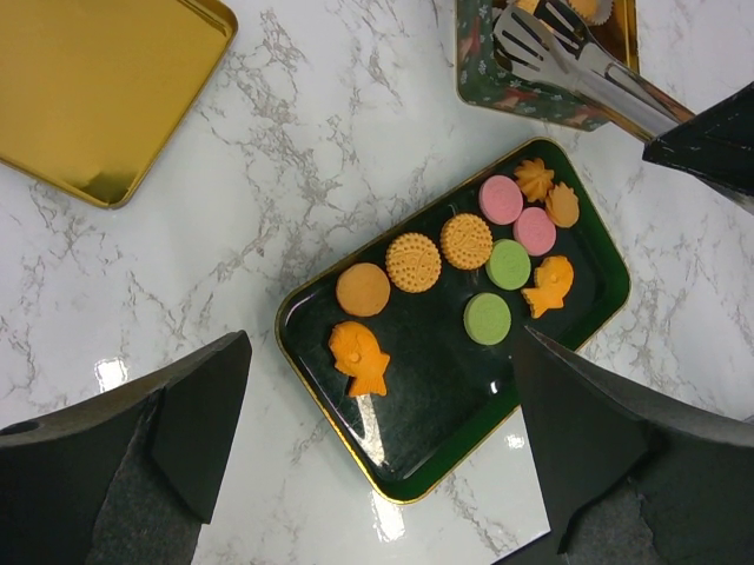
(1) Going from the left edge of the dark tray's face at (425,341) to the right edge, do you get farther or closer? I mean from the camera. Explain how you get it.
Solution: Normal (right, down, forward): (0.36, -0.10, -0.93)
Result: Farther.
